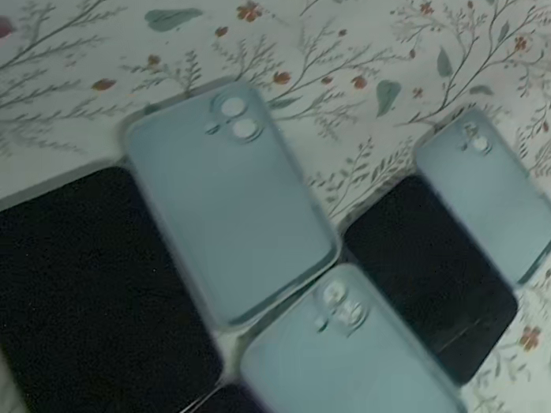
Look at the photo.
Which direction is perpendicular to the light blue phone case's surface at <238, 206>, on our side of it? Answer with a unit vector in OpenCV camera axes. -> [0.17, -0.25, -0.95]
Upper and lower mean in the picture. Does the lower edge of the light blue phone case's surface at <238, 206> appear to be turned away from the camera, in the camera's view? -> No.
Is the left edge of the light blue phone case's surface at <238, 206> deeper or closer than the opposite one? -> Closer.
